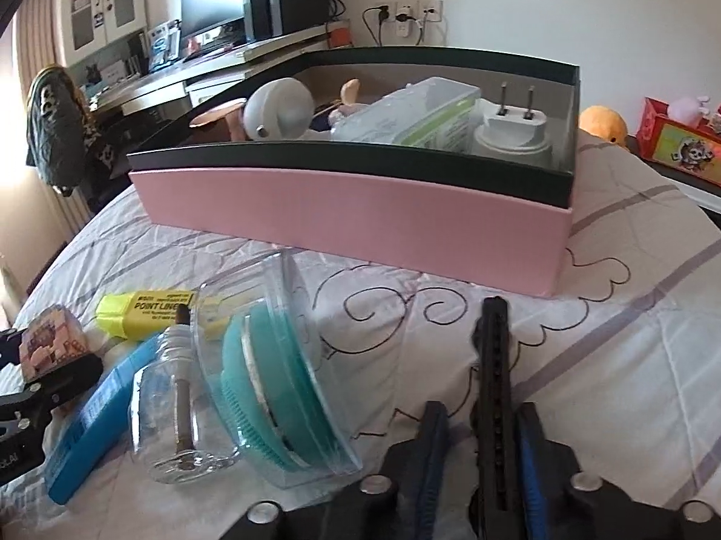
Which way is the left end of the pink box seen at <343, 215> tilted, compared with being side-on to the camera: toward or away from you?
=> Away from me.
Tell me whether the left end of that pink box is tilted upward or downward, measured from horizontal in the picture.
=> Upward.
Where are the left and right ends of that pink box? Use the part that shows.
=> <127, 195> and <563, 258>
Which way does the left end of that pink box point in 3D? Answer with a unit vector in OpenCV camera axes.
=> [-0.88, -0.19, 0.43]
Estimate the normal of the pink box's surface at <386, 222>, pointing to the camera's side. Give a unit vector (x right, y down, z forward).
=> [-0.44, 0.64, -0.63]
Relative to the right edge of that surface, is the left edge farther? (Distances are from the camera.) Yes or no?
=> Yes.
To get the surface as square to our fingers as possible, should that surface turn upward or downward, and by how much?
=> Turn it 34° upward.
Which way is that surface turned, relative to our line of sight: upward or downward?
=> Downward.
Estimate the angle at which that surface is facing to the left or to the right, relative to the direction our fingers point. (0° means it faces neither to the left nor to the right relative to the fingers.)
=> 17° to the left.
